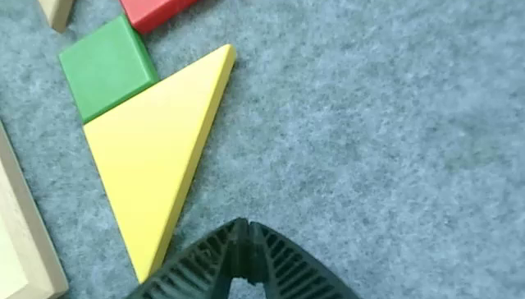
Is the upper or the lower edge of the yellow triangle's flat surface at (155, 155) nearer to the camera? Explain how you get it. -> Normal (right, down, forward): [-0.25, -0.14, -0.96]
Result: the lower edge
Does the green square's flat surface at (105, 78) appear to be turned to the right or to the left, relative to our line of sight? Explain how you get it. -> Normal (right, down, forward): [-0.28, -0.23, -0.93]
Result: to the left
